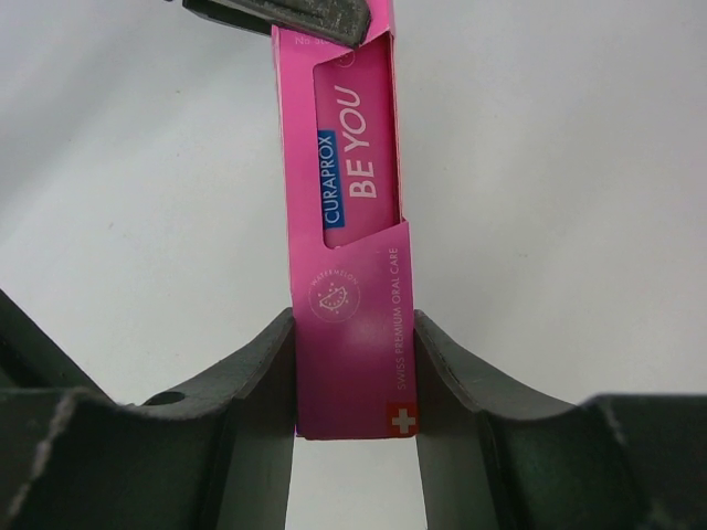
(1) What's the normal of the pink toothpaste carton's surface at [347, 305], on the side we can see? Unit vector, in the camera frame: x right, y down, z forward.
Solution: x=0.02, y=-0.14, z=-0.99
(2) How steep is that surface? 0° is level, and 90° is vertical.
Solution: 5 degrees
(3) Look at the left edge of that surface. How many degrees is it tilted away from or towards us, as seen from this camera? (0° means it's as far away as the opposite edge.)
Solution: 0 degrees
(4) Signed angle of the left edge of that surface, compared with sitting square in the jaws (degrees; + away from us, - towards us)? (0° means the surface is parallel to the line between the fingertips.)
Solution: -2
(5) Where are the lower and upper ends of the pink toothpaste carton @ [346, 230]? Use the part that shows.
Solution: [359, 440] and [333, 2]
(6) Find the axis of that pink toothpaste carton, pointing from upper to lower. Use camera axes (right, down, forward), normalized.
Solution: x=0.06, y=0.98, z=-0.17
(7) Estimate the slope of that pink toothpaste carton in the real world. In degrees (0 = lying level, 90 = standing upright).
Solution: 1 degree
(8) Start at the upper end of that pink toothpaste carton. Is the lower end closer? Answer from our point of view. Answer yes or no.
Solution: yes
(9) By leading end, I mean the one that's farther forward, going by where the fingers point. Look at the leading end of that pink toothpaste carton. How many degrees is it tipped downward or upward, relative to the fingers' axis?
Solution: 30 degrees upward
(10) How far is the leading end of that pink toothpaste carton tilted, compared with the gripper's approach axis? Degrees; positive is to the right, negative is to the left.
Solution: -4
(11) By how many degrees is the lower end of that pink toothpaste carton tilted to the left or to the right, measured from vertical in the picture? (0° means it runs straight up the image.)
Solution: 3 degrees to the right
